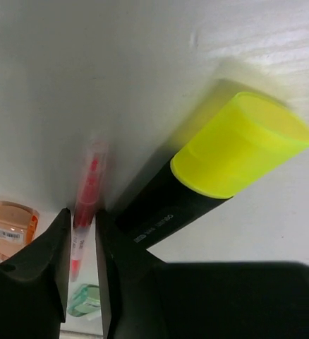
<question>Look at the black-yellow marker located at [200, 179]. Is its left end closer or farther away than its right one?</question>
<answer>farther away</answer>
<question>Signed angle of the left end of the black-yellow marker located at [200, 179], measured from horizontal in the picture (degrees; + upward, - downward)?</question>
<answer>-39</answer>
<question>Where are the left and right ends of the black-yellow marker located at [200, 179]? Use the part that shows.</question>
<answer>[127, 237] and [288, 108]</answer>
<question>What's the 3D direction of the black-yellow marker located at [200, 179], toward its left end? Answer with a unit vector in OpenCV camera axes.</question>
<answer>(-0.54, 0.56, 0.63)</answer>
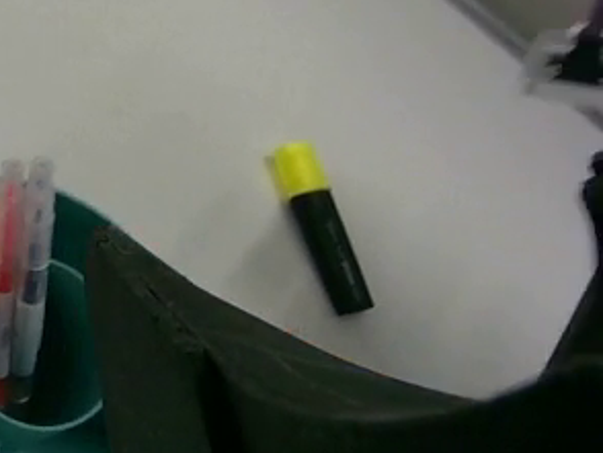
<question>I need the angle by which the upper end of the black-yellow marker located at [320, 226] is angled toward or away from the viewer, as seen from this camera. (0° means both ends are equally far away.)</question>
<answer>away by 11 degrees</answer>
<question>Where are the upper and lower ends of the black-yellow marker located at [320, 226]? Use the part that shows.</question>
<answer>[286, 142] and [355, 314]</answer>
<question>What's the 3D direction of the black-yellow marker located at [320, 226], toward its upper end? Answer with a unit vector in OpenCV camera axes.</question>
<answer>(-0.33, -0.92, 0.20)</answer>
